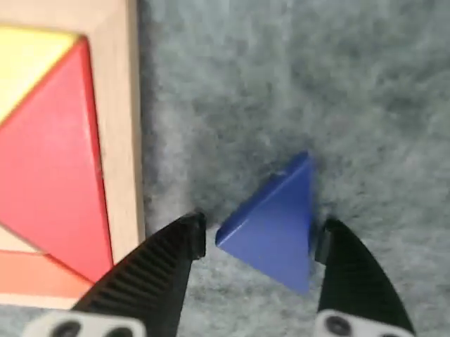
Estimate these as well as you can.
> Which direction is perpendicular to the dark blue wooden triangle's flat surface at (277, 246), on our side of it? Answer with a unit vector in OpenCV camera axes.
(0.02, 0.57, -0.82)
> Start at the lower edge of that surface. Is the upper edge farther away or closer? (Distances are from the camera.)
Closer.
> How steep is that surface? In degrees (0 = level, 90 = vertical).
4 deg.
